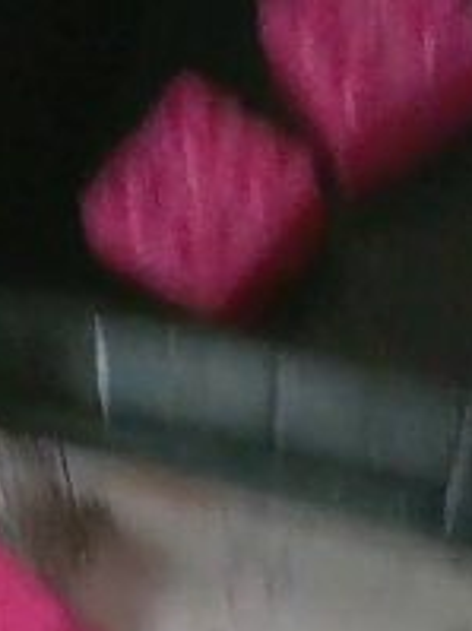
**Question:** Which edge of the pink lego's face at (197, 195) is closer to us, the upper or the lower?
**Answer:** Lower

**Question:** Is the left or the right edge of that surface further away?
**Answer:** Left

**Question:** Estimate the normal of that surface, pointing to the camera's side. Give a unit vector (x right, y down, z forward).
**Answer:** [-0.17, -0.44, -0.88]

